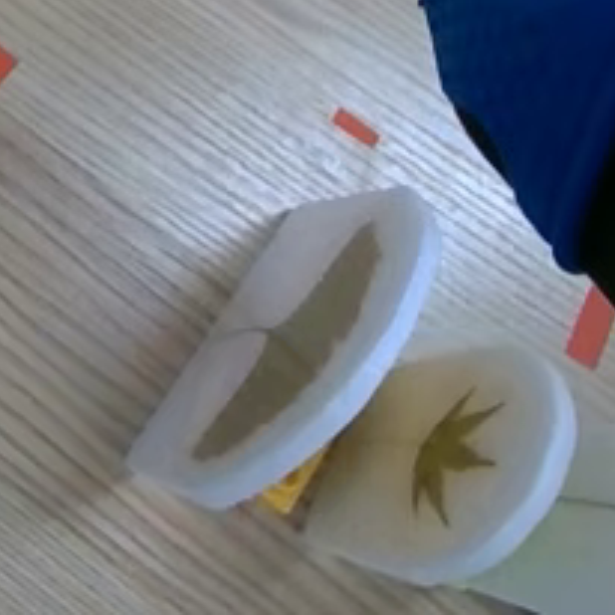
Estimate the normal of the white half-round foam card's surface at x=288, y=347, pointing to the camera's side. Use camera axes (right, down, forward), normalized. (-0.72, -0.61, -0.33)
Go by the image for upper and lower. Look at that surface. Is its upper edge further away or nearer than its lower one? further away
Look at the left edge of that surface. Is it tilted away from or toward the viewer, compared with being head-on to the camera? away from the viewer
